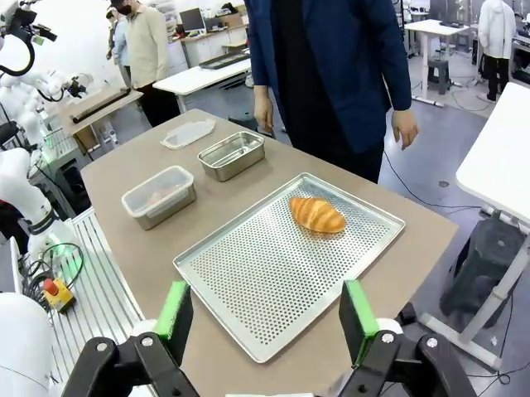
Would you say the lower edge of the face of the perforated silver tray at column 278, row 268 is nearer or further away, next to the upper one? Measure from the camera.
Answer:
nearer
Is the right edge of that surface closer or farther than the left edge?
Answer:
closer
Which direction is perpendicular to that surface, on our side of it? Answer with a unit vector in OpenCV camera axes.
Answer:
(-0.17, -0.76, -0.63)
